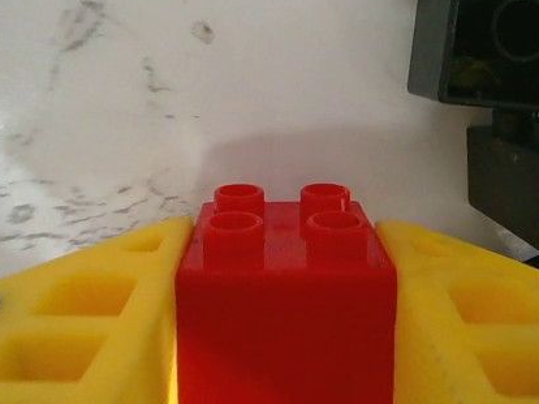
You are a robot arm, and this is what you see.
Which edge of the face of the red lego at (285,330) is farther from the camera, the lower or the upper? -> Lower.
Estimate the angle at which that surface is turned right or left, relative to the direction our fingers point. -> Right by 2 deg.
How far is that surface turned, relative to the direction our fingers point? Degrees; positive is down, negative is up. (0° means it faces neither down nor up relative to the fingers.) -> -24
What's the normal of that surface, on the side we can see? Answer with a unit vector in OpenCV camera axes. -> [-0.01, 0.32, -0.95]
